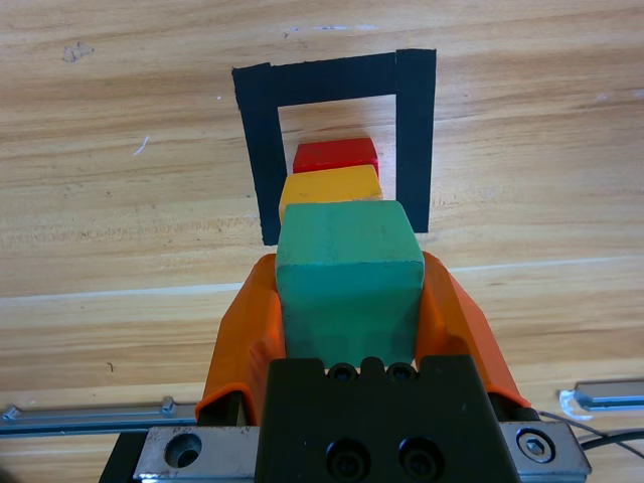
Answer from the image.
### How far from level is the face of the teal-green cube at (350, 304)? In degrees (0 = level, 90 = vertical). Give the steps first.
Normal (right, down, forward): [-0.02, 0.50, -0.86]
Up: [-0.02, 0.48, -0.88]
Result: 2°

